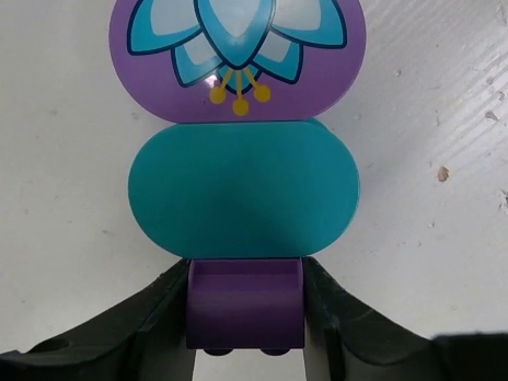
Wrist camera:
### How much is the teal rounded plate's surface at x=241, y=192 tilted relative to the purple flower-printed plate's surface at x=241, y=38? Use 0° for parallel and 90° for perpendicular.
1 degree

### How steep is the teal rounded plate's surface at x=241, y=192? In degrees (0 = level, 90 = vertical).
11 degrees

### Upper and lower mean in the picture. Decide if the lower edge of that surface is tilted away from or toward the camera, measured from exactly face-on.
Away

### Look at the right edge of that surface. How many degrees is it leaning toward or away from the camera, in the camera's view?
3 degrees toward

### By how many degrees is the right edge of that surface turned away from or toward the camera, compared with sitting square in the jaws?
0 degrees

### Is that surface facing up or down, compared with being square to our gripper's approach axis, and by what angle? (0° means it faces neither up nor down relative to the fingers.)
33 degrees up

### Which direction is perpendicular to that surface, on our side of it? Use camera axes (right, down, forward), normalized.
[-0.02, 0.25, -0.97]

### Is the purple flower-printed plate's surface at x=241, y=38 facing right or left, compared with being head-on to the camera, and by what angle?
3 degrees left

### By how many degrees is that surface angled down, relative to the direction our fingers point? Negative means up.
-32

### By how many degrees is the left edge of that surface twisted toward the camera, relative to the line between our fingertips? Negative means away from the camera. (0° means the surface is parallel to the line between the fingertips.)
0

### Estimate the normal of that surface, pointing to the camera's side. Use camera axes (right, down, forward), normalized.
[-0.03, 0.26, -0.96]

